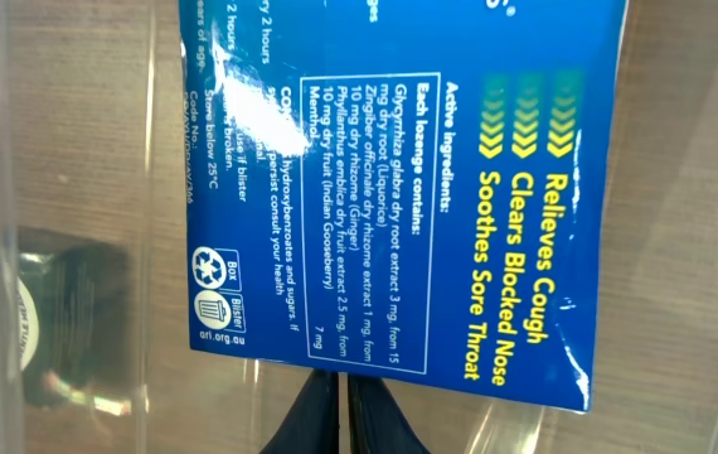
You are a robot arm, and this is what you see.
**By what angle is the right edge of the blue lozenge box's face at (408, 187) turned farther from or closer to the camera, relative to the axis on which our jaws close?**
Closer to the camera by 11°

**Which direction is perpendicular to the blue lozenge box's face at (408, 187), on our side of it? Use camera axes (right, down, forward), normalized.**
(-0.18, 0.16, -0.97)

